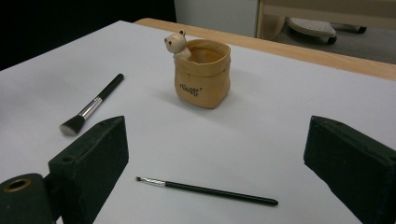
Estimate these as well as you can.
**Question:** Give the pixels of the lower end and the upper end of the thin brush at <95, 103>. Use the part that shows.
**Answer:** <65, 135> and <122, 74>

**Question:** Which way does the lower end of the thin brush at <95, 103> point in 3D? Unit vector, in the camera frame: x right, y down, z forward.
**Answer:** x=-0.24, y=0.66, z=-0.71

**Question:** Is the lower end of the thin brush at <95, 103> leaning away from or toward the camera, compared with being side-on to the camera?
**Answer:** toward the camera

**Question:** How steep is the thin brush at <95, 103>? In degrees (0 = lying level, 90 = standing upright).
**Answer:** 2°

